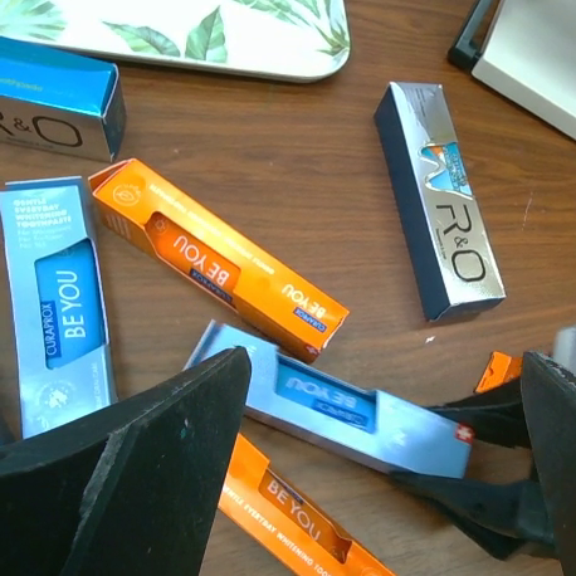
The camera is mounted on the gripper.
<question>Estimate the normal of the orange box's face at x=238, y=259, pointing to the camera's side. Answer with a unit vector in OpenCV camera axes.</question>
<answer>(0.14, -0.33, -0.94)</answer>
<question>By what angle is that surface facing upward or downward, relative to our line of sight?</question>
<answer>22° upward</answer>
